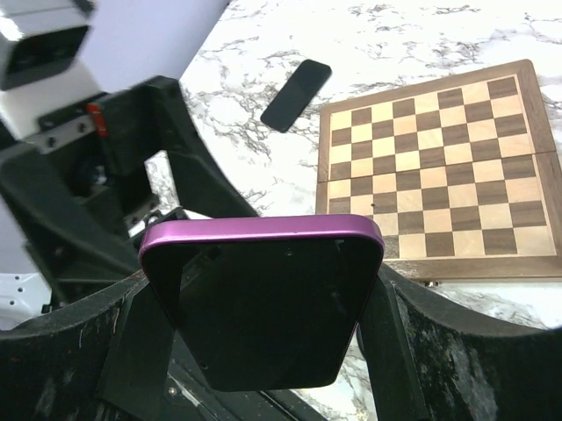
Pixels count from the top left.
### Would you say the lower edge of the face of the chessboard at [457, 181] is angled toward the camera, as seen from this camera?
Yes

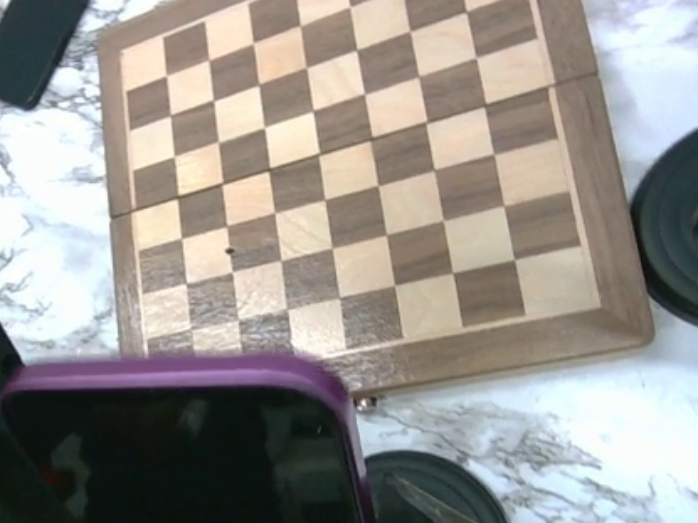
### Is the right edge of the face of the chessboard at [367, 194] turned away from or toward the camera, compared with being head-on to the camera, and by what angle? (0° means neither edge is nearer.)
11 degrees toward the camera

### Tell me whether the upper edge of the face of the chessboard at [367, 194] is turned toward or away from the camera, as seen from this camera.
Away from the camera

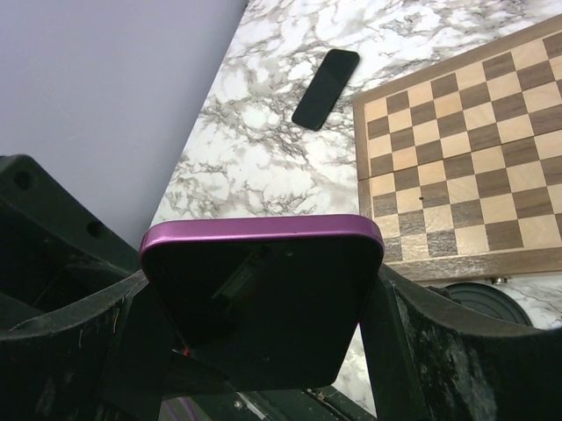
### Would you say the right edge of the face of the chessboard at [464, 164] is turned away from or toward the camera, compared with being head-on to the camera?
Toward the camera

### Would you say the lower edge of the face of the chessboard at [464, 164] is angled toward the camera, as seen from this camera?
Yes

